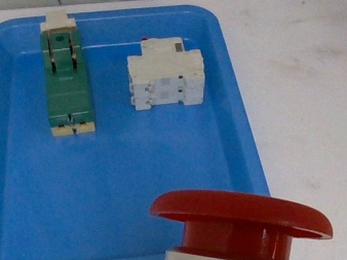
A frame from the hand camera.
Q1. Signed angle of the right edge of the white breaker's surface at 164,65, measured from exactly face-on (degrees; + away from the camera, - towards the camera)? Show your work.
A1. Normal (right, down, forward): [0.01, -0.67, -0.75]
Result: 0

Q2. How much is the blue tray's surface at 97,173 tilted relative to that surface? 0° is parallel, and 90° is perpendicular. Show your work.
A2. Normal (right, down, forward): [0.02, -0.67, -0.74]
Other normal: [0.01, -0.67, -0.75]
Result: 0°.

